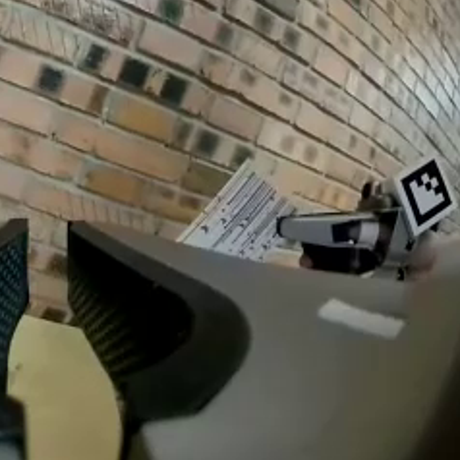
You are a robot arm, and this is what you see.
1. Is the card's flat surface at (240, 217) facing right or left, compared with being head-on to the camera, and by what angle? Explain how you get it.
Normal (right, down, forward): x=0.18, y=0.13, z=-0.97
Result: 12 deg right
